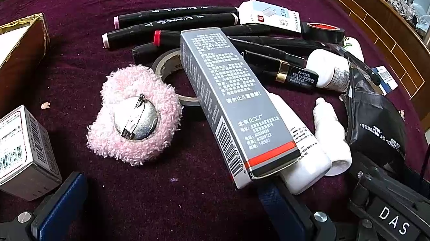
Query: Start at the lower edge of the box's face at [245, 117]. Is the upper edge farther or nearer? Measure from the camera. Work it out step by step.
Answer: Normal (right, down, forward): [0.12, -0.47, -0.87]
Result: farther
